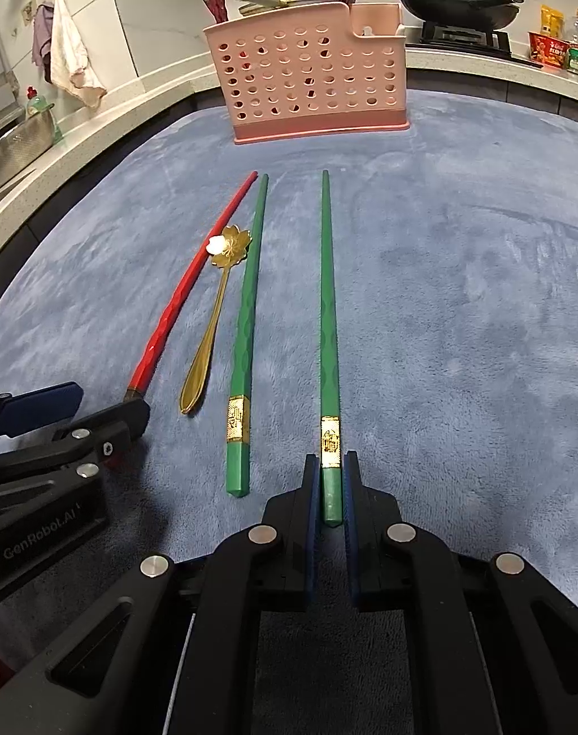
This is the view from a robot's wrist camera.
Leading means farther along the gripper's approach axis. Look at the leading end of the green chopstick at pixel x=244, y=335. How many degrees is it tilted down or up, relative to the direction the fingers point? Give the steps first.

Ends: upper x=265, y=174; lower x=237, y=497
Axis, lower to upper (right, down, forward): [-0.01, -0.83, 0.56]
Fingers: [0.12, -0.22, 0.97]
Result: 43 degrees up

